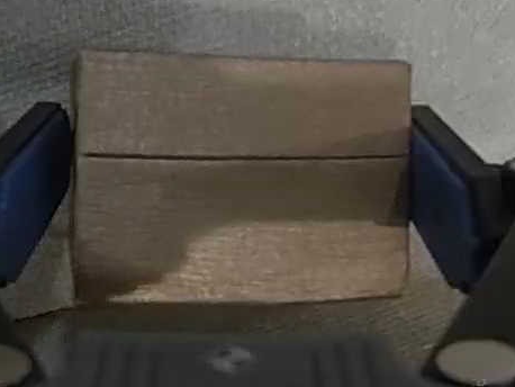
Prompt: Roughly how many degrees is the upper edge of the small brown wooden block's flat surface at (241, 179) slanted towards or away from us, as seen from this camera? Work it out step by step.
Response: Normal (right, down, forward): (0.14, 0.14, -0.98)
Result: 7° towards

